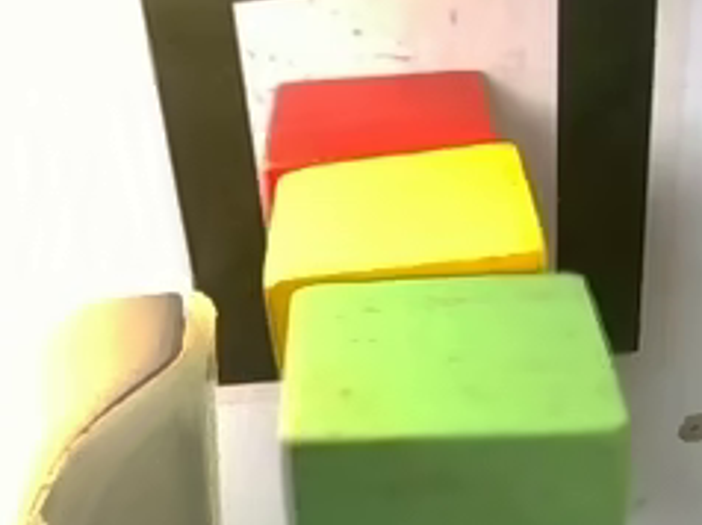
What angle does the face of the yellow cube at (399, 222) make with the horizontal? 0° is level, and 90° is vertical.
88°.
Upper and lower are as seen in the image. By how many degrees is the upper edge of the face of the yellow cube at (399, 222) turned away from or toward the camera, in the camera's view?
Away from the camera by 62°.
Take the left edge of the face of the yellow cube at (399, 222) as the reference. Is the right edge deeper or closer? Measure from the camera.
Closer.
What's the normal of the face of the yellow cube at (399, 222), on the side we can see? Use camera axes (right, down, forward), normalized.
(-0.12, -0.86, -0.49)
